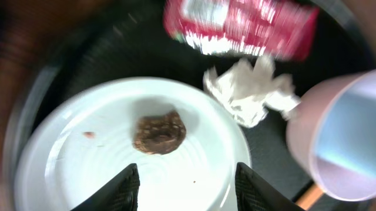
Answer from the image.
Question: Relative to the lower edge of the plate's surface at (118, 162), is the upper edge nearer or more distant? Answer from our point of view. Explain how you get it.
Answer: Normal (right, down, forward): (0.21, 0.22, -0.95)
Result: nearer

